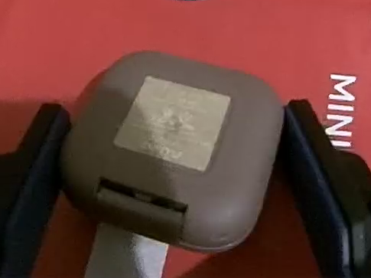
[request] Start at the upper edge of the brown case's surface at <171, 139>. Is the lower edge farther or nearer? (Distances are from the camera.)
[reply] Nearer
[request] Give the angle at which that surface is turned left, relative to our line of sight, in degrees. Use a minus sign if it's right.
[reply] 3
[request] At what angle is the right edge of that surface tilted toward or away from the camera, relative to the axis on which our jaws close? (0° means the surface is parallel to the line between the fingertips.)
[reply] 3° toward
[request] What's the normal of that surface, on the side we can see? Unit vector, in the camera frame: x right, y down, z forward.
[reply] [-0.02, -0.50, -0.87]
